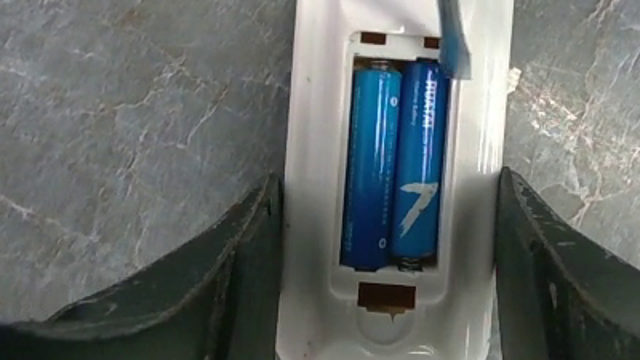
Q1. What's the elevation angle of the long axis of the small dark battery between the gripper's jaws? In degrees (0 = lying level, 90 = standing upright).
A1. 0 degrees.

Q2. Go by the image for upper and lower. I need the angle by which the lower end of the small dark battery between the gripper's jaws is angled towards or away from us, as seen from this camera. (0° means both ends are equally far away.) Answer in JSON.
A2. {"direction": "away", "degrees": 5}

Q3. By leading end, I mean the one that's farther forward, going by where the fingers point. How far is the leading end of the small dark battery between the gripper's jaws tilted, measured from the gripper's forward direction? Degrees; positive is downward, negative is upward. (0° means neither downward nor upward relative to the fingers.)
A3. -40

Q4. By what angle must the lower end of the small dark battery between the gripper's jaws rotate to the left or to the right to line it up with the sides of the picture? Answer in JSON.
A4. {"turn": "right", "degrees": 4}

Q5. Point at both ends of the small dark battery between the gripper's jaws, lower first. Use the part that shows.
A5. 363,269 and 378,61

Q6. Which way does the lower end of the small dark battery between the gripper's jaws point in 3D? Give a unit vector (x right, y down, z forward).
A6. x=-0.07, y=0.99, z=0.11

